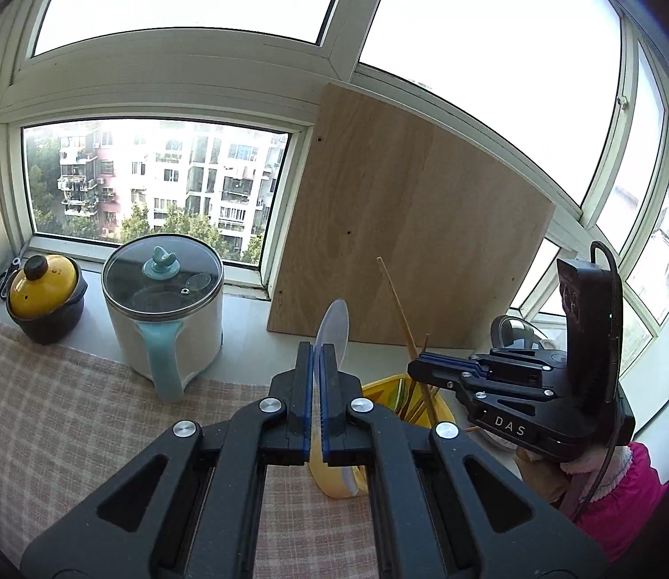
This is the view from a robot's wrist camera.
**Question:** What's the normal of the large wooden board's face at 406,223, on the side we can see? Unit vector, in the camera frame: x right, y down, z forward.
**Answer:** (0.18, 0.52, -0.84)

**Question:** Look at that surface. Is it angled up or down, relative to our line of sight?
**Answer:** Down.

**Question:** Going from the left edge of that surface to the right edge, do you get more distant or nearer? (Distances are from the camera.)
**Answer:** More distant.

